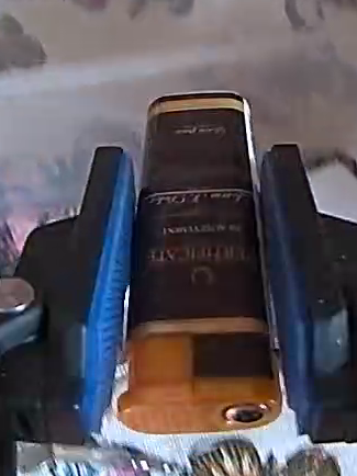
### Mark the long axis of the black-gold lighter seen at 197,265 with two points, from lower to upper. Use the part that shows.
195,434 and 199,93

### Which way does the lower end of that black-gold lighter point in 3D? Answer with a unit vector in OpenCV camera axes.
(-0.03, 0.81, -0.59)

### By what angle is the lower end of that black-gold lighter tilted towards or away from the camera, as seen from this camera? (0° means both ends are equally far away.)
36 degrees towards

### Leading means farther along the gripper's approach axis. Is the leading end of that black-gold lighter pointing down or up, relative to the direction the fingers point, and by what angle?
18 degrees up

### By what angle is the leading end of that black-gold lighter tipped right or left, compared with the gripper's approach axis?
1 degree right

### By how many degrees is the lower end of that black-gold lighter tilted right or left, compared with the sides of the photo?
1 degree left

